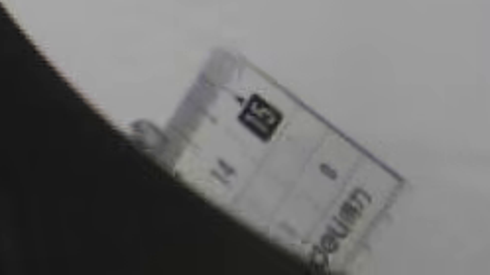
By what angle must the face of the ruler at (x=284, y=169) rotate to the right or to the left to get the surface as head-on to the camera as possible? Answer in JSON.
{"turn": "right", "degrees": 16}
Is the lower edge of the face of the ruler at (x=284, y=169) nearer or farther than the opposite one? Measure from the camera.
farther
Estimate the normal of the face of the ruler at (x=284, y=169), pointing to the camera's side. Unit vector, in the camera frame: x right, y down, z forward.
[-0.31, 0.14, -0.94]
